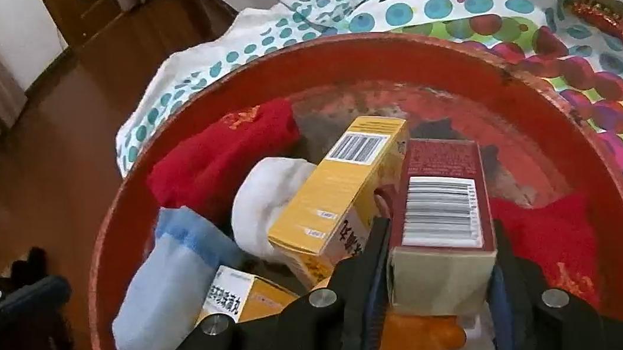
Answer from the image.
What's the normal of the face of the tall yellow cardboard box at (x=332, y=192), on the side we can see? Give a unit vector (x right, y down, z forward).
x=-0.30, y=-0.70, z=-0.65
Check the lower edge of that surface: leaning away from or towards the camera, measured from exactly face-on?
Towards the camera
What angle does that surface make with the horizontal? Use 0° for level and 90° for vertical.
14°
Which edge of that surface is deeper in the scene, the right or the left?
The left edge
